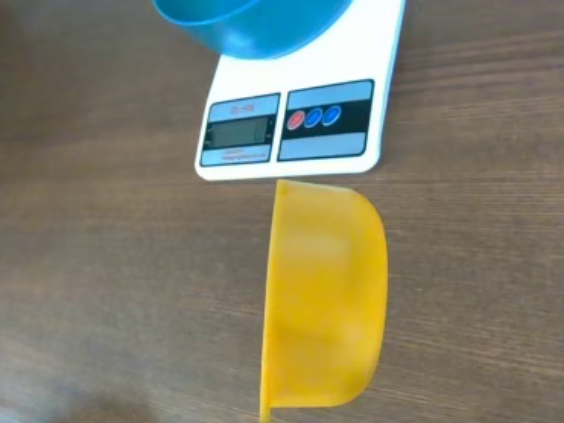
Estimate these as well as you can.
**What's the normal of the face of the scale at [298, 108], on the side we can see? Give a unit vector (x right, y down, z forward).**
[-0.49, -0.31, -0.81]

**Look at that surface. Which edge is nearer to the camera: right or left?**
The right edge.

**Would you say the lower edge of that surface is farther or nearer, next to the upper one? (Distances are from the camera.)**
Nearer.

